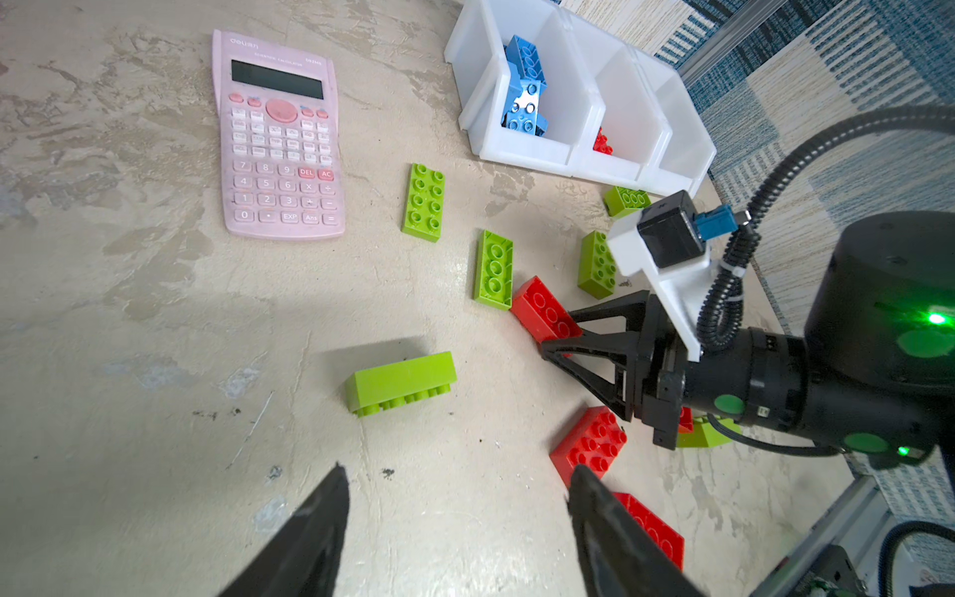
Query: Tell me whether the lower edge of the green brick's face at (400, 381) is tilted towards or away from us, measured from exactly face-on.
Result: towards us
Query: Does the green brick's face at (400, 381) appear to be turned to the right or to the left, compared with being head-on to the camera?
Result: to the right
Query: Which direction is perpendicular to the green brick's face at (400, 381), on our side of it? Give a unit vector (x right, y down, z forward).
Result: (0.49, -0.34, -0.80)
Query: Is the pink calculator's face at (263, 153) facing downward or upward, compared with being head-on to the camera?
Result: upward
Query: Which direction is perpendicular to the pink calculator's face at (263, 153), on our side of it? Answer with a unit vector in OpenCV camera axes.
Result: (0.51, -0.30, -0.80)
